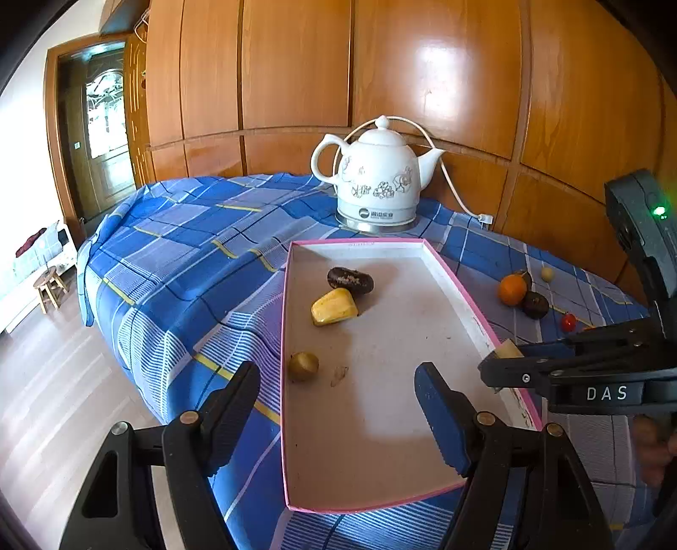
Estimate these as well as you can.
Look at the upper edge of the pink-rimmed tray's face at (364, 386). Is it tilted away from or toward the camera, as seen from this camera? away from the camera
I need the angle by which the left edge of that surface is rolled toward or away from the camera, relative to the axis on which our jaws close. toward the camera by 1°
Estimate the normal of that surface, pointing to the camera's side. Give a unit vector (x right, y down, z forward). x=0.03, y=-0.82, z=-0.58
